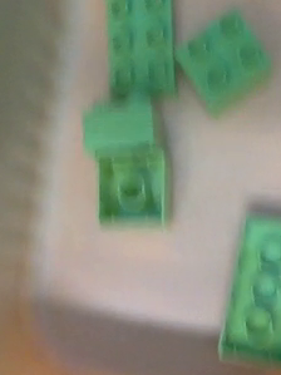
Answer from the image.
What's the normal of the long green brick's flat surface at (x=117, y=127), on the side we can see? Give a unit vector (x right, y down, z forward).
(-0.20, -0.16, -0.97)
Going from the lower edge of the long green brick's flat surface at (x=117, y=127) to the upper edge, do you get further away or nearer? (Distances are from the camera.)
Further away
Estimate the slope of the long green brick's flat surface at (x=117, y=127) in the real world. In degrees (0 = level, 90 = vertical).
1 deg
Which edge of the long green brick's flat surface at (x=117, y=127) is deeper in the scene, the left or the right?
Left
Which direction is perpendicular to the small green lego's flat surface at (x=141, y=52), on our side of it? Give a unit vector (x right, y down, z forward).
(-0.17, -0.17, -0.97)
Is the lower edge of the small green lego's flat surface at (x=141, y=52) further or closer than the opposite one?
Closer
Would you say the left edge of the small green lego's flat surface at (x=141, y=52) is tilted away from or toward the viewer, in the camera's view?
Away
